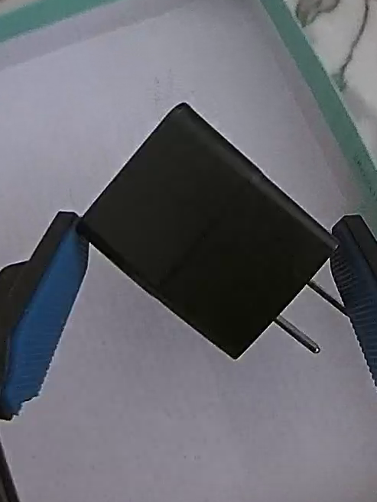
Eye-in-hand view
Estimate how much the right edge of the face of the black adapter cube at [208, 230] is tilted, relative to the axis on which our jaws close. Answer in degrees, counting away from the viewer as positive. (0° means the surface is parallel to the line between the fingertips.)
-5
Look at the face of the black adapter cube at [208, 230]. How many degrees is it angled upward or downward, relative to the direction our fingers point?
Upward by 24 deg.
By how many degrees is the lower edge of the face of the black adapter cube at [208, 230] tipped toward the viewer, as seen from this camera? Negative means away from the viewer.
-7
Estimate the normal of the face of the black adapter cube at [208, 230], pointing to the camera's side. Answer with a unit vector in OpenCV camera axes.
x=-0.11, y=0.16, z=-0.98
